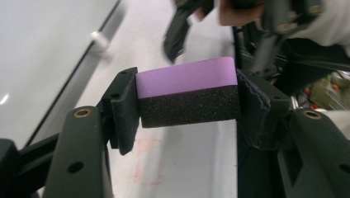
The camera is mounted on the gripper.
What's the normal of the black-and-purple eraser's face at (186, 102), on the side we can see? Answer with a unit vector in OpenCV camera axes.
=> (-0.10, 0.27, -0.96)
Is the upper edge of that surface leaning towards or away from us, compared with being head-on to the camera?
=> towards
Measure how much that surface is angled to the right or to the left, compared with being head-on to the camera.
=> 2° left
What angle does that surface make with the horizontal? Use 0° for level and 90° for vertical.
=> 51°
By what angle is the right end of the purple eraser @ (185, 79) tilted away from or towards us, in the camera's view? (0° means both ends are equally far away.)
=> 4° towards
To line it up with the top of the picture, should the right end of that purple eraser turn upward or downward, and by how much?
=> turn it 9° down
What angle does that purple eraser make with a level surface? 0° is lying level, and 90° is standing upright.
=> 27°
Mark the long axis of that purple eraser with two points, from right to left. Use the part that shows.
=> (235, 71) and (136, 86)
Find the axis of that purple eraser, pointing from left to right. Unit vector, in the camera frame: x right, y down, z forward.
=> (0.98, -0.14, -0.14)
